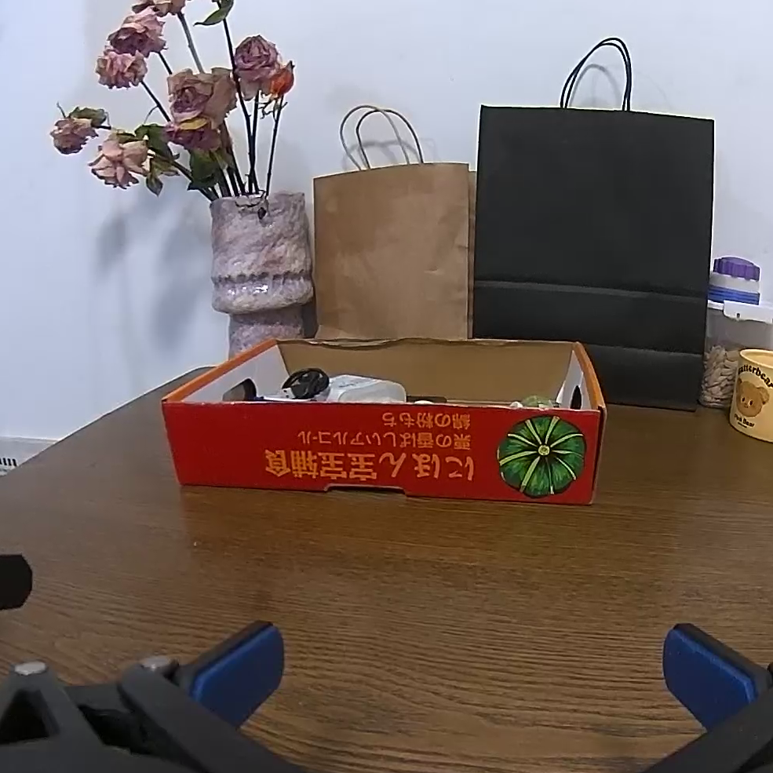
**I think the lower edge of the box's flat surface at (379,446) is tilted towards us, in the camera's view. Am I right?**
no

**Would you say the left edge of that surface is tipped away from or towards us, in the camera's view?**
away

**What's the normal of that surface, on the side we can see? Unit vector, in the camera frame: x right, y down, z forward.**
(-0.23, 0.32, -0.92)

